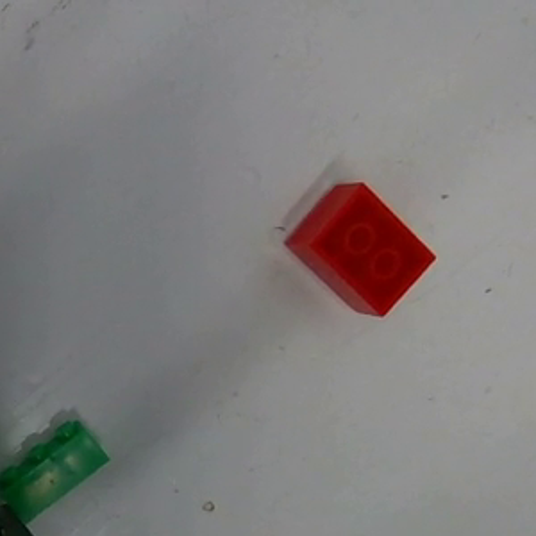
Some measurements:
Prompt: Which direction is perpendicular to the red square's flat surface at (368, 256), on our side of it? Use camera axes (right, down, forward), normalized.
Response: [0.43, 0.09, -0.90]

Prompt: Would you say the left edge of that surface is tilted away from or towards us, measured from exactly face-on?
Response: towards

